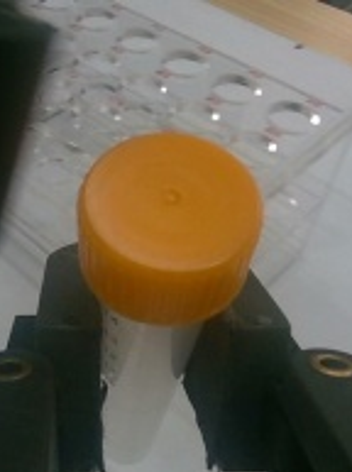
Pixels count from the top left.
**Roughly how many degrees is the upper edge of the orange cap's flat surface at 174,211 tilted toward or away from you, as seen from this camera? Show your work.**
Normal (right, down, forward): (0.14, -0.42, -0.90)
Result: 28 deg away

